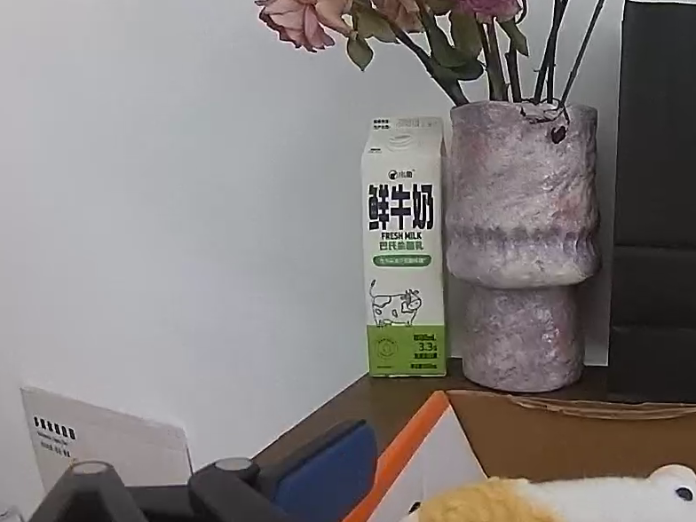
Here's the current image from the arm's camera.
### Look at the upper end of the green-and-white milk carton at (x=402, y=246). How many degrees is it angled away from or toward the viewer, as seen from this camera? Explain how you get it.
Ends: upper (x=401, y=115); lower (x=408, y=377)
Axis, lower to upper (right, down, forward): x=-0.04, y=-0.99, z=-0.12
Result: toward the viewer by 6°

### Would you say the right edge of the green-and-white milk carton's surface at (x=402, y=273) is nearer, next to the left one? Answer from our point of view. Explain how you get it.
Normal (right, down, forward): x=-0.24, y=0.13, z=-0.96
Result: yep

